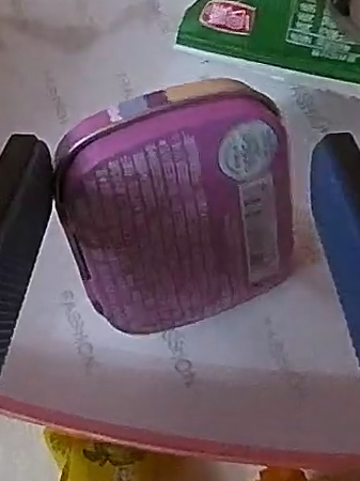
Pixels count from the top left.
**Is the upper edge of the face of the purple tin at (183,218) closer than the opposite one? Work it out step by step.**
Normal (right, down, forward): [0.19, 0.66, -0.73]
Result: yep

